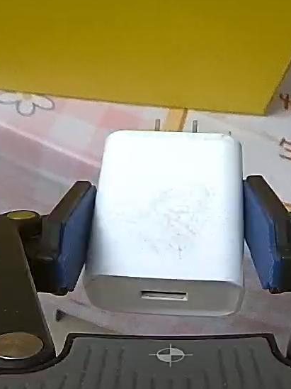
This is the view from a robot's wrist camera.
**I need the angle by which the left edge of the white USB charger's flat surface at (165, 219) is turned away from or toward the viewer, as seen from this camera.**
0°

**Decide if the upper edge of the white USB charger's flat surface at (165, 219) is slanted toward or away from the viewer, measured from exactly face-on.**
Away

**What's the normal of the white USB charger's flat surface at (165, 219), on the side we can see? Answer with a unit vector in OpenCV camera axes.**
x=-0.03, y=-0.53, z=-0.85

